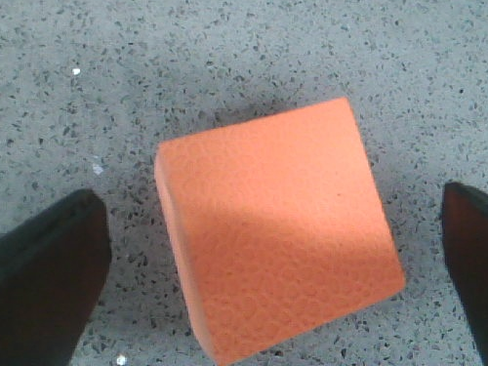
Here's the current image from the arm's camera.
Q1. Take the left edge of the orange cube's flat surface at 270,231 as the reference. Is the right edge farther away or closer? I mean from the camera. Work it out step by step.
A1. Normal (right, down, forward): (0.19, -0.14, -0.97)
Result: farther away

